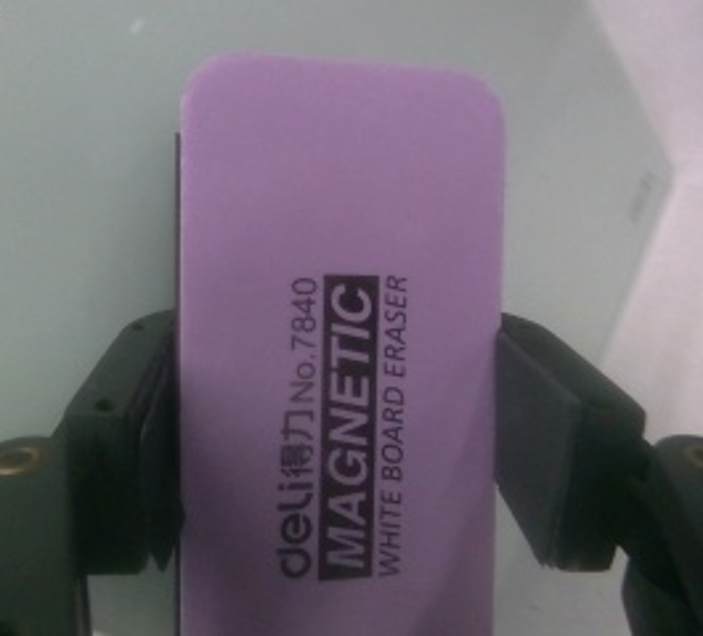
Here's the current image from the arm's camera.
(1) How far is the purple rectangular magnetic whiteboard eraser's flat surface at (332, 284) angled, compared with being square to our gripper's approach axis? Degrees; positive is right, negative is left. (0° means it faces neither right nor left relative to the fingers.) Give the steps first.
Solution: Normal (right, down, forward): x=0.24, y=0.03, z=-0.97
Fingers: x=-0.13, y=-0.30, z=0.95
Result: 6
